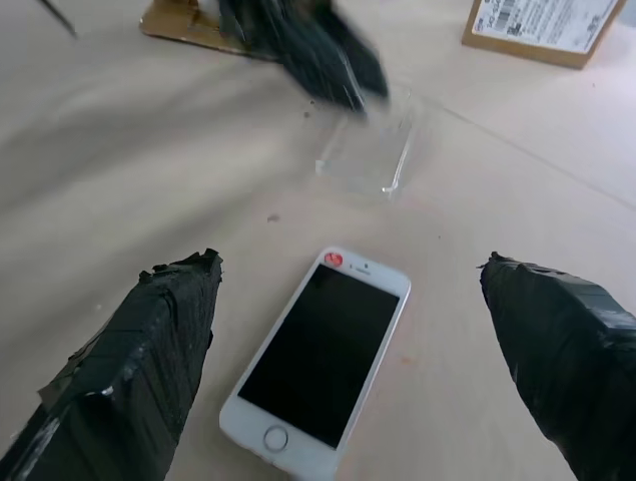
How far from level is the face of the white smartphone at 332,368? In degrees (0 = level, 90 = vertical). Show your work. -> Normal (right, down, forward): x=0.09, y=-0.65, z=-0.75
Up: x=0.06, y=-0.64, z=-0.76
Result: 2 deg
